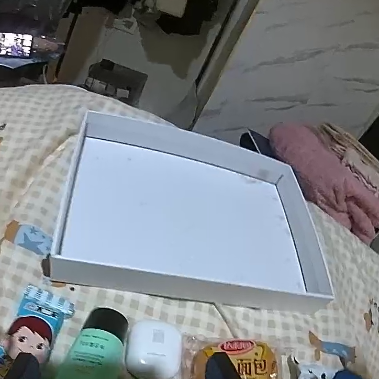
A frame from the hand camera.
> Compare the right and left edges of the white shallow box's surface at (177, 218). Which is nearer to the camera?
left
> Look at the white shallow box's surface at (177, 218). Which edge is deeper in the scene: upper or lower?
upper
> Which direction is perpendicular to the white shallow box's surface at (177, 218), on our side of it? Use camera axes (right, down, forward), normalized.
(0.36, -0.67, -0.65)
